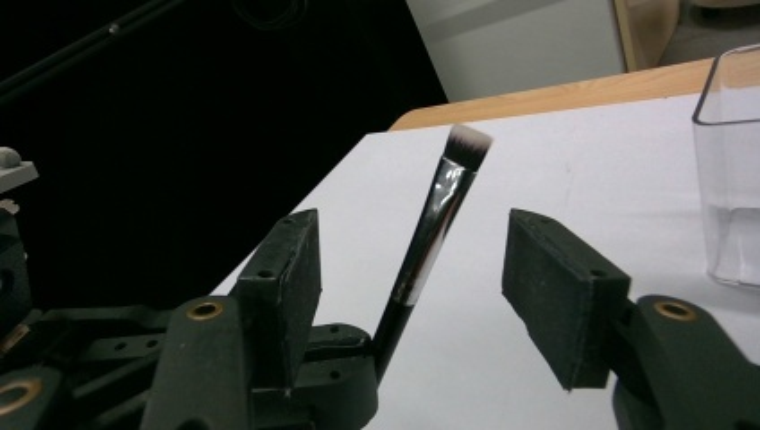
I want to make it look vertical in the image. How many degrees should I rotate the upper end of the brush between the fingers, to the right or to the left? turn it 23 degrees left
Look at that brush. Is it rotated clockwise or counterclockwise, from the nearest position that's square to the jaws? CW
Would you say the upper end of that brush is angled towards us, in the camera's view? yes
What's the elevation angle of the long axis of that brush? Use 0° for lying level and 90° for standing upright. 42 degrees
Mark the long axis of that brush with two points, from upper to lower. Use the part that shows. (473, 129) and (369, 377)
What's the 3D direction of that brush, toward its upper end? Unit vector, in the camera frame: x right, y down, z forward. x=0.31, y=-0.87, z=-0.38
